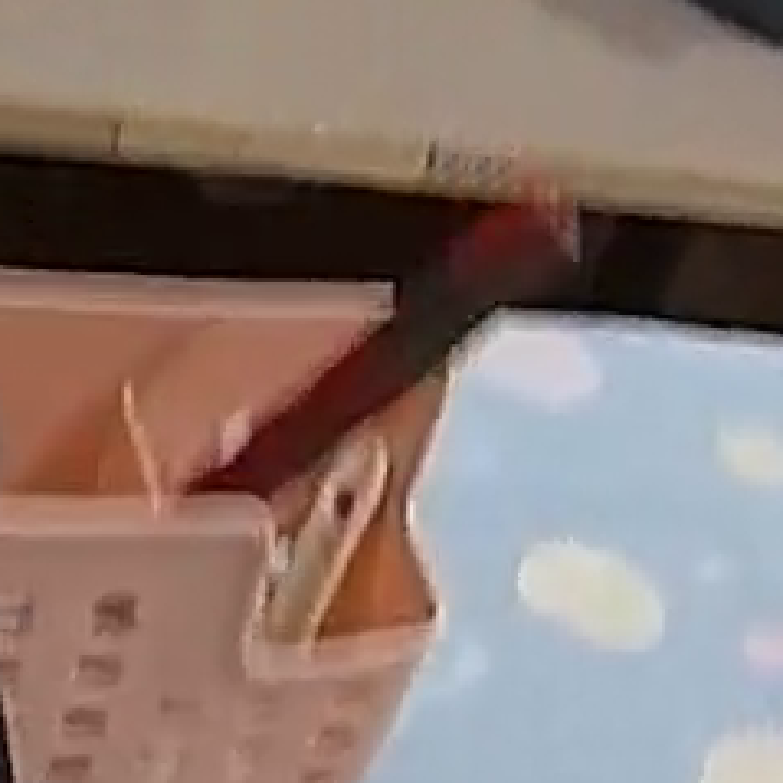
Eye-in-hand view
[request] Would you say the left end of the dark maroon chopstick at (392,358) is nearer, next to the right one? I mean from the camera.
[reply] No
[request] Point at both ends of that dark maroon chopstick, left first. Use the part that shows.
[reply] (212,510) and (568,202)
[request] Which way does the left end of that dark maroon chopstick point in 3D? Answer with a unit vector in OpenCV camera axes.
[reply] [-0.68, 0.57, 0.46]
